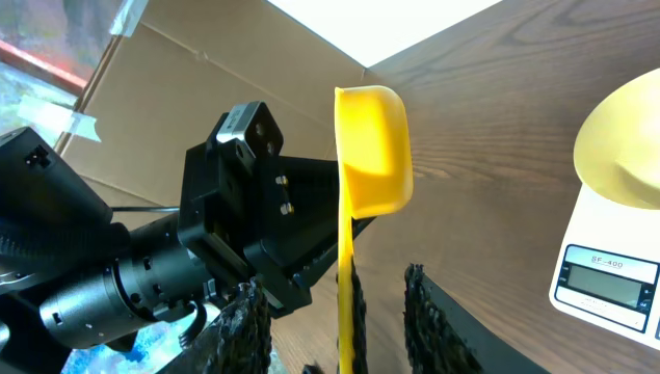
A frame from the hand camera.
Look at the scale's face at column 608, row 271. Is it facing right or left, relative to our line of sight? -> Left.
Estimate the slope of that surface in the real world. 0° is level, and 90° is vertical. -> 6 degrees.
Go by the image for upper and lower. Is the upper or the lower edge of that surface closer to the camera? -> The lower edge.
